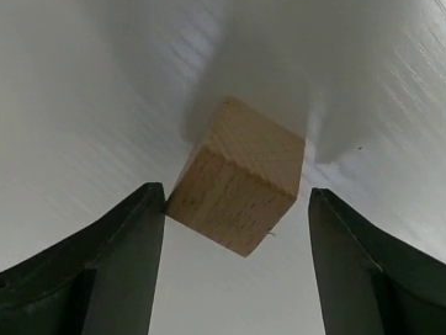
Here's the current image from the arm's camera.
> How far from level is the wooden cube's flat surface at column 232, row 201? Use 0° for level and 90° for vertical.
2°
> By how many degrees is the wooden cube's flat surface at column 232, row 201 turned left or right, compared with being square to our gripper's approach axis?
Left by 12°
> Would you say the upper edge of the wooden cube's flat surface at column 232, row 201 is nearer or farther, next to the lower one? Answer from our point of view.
Nearer
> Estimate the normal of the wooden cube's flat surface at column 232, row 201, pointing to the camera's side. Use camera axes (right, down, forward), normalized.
(-0.21, 0.56, -0.80)
